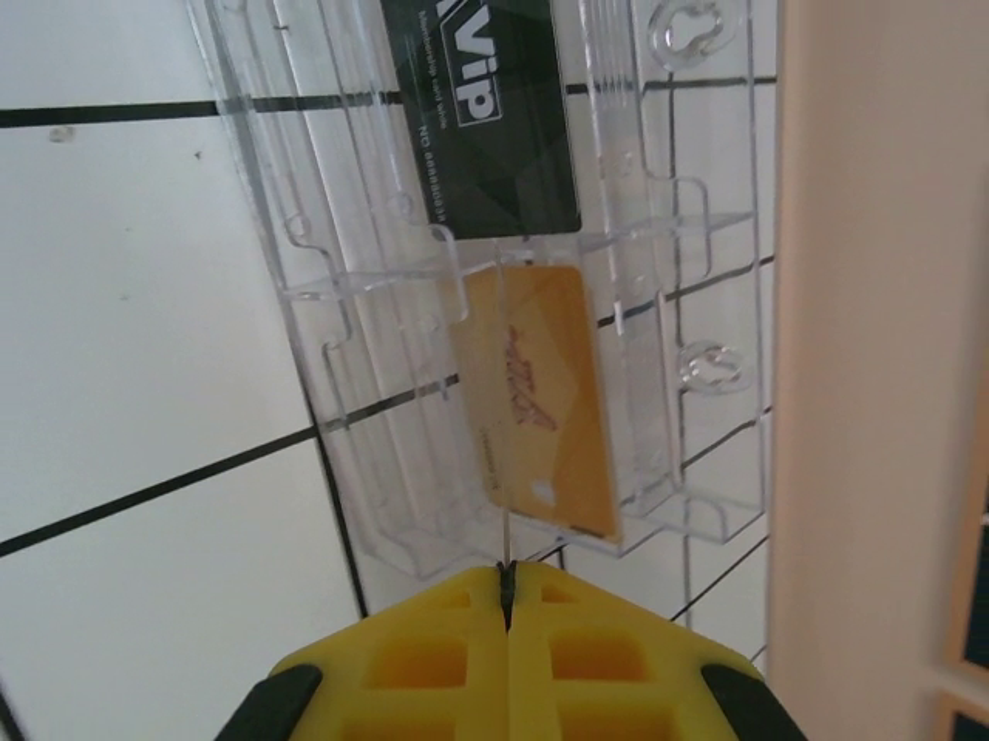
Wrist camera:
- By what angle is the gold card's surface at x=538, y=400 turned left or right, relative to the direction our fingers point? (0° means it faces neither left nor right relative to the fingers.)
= 38° left.
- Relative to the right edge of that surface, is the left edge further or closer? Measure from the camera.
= Further.
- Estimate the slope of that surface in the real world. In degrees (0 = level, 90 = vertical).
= 78°.
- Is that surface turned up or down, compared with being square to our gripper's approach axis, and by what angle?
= 1° down.
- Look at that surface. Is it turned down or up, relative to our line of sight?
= Down.
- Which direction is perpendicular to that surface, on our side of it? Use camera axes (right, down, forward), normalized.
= [-0.62, 0.37, -0.69]
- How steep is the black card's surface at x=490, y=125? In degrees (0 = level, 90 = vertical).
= 78°.
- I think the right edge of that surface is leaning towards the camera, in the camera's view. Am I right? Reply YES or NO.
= YES
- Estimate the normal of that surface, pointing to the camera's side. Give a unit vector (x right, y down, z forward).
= [-0.62, 0.38, -0.69]
